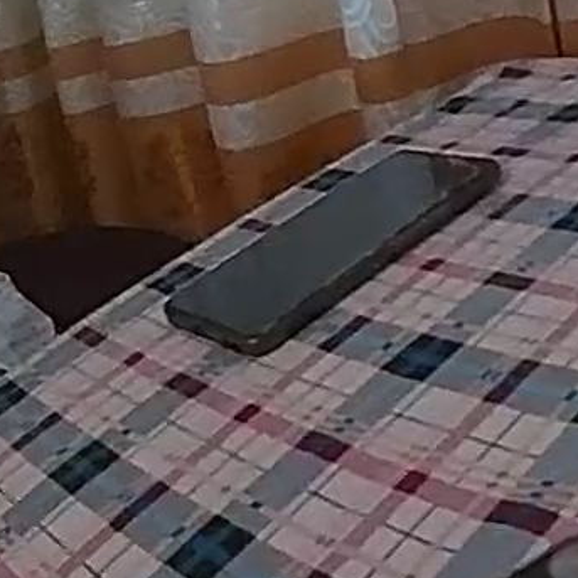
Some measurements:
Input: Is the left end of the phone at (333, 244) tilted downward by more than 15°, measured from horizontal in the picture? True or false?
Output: true
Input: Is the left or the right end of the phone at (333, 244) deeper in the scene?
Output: right
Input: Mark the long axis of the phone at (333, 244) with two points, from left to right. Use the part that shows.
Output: (181, 344) and (490, 147)
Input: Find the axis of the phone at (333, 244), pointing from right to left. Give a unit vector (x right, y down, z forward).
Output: x=-0.77, y=0.48, z=-0.42
